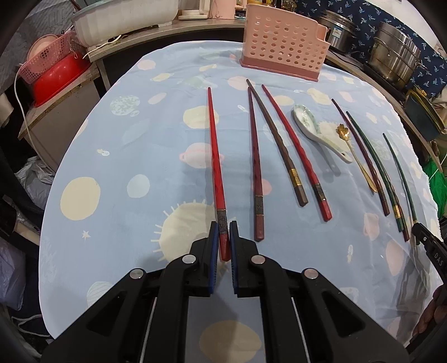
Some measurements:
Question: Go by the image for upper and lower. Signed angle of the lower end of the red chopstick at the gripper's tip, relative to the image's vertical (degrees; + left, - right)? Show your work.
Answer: Ends: lower (226, 261); upper (208, 87)
Result: -6

